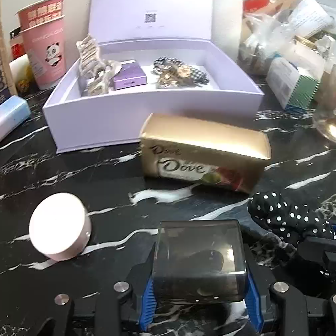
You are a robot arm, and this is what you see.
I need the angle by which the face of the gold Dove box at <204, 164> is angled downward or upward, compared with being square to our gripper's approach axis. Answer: Downward by 37°
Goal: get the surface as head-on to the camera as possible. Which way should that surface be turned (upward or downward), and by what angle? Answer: Turn it upward by 43°
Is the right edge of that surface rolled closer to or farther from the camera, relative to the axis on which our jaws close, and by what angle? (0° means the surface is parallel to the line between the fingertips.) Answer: Closer to the camera by 6°
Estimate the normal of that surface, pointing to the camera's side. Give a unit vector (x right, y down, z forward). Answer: [-0.21, 0.70, -0.69]
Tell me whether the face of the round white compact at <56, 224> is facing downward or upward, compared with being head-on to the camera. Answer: Upward
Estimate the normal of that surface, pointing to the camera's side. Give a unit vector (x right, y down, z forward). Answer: [0.02, -0.65, -0.76]
